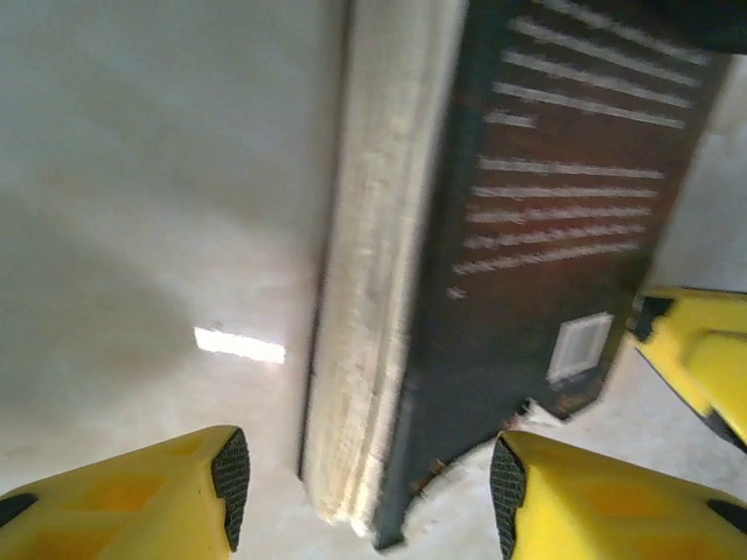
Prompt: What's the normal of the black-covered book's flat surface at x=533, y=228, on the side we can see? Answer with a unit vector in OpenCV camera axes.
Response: x=0.58, y=0.34, z=-0.74

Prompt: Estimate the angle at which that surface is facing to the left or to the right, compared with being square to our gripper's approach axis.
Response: right by 35 degrees

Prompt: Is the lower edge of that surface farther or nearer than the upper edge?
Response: farther

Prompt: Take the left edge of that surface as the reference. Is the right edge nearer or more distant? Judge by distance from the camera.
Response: more distant

